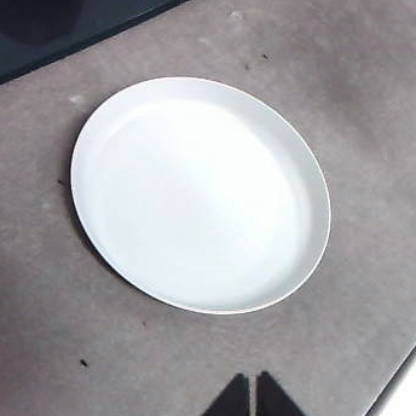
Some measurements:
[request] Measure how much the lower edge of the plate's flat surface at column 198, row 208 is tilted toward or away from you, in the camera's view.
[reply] Toward by 28°.
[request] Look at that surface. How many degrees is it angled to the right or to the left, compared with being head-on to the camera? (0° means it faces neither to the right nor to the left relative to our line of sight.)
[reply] Right by 17°.
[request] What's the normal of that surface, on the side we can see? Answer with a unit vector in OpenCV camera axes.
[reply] [0.28, -0.45, -0.85]
